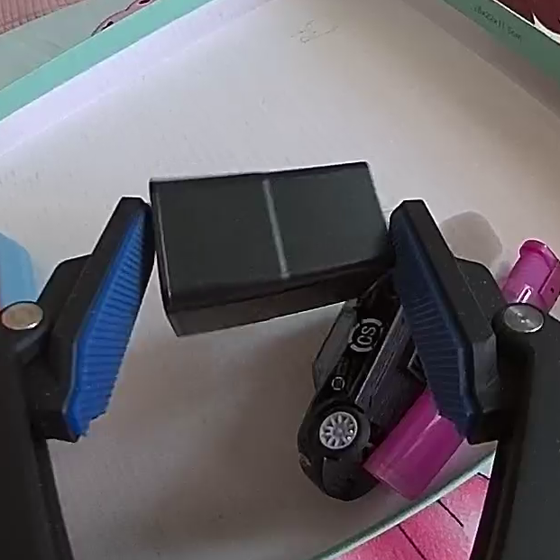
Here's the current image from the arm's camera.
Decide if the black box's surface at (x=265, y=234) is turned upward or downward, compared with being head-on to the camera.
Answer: Up.
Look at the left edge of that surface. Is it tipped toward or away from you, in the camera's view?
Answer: Toward.
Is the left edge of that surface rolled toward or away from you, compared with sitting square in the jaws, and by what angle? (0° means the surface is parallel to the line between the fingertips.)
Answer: 8° toward.
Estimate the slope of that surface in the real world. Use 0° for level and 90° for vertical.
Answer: 28°.
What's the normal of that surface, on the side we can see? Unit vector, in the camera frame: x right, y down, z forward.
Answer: (0.17, -0.16, -0.97)
